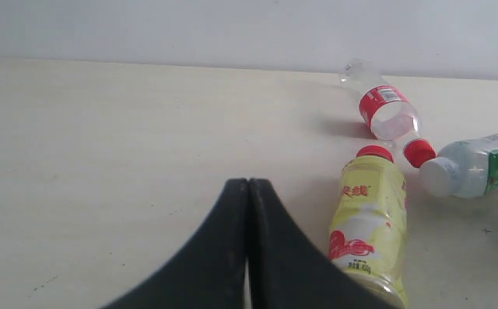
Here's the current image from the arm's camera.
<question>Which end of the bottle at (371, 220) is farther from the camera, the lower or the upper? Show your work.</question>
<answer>Ends: lower (368, 303); upper (373, 145)
Axis, upper to lower (right, down, forward): x=-0.29, y=0.56, z=-0.77
Result: upper</answer>
